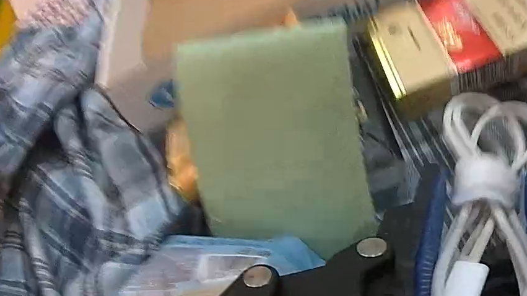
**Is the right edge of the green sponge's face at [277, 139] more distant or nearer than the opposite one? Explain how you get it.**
Normal (right, down, forward): x=-0.32, y=0.27, z=-0.91
Result: Nearer.

